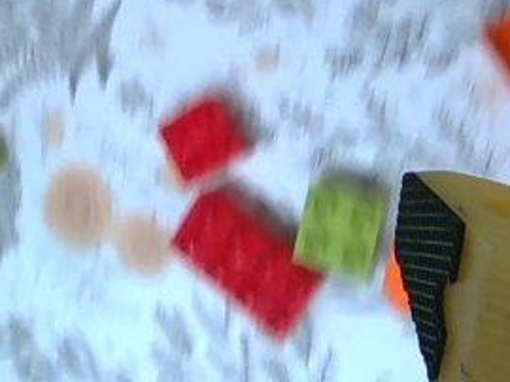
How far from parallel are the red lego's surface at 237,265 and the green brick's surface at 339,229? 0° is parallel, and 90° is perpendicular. 1°
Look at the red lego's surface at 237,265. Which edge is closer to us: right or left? right
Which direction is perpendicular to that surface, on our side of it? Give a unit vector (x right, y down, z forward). (-0.26, 0.06, -0.96)
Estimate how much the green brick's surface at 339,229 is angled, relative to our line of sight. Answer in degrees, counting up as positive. -5
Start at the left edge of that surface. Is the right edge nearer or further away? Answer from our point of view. nearer
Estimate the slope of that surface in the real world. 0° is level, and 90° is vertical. 4°
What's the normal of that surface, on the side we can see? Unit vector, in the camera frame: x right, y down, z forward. (-0.25, 0.04, -0.97)
